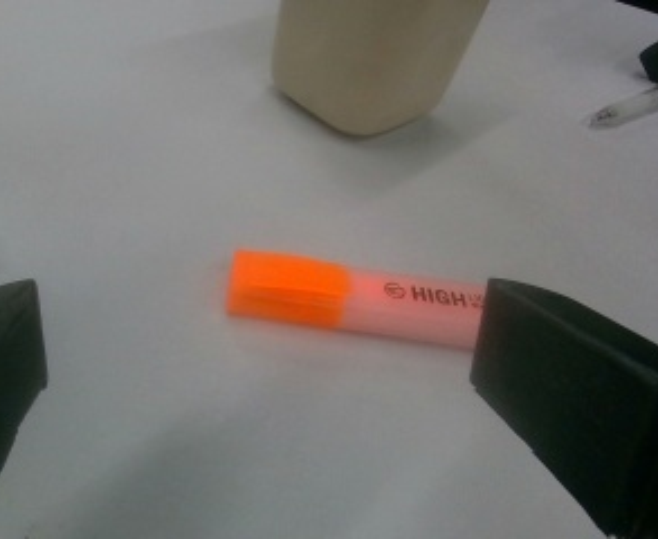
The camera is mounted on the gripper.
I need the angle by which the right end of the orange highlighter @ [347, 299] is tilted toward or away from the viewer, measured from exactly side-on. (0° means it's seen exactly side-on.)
Away from the viewer by 16°
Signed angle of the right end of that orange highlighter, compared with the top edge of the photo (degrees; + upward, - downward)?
-9
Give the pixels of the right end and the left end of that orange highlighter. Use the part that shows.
[481, 321] and [230, 280]
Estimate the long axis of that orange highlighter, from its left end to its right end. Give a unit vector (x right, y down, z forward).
(0.96, 0.16, 0.22)
